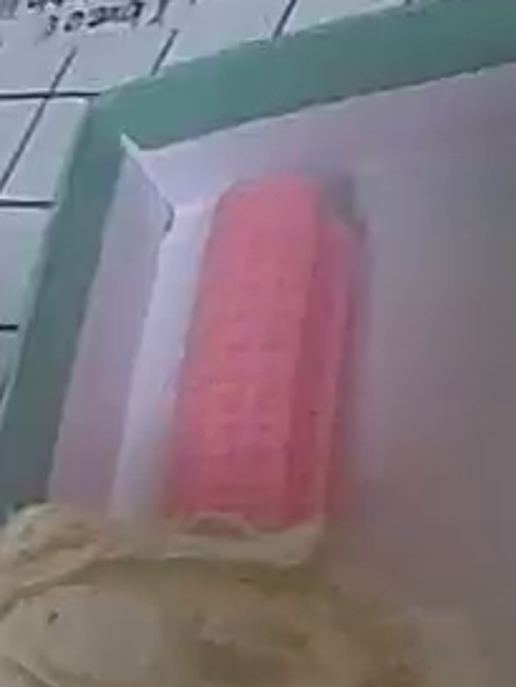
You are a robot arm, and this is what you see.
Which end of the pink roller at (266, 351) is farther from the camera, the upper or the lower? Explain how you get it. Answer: Ends: lower (248, 527); upper (290, 176)
Axis, upper to lower (right, down, forward): (-0.10, 0.81, -0.57)
Result: the upper end
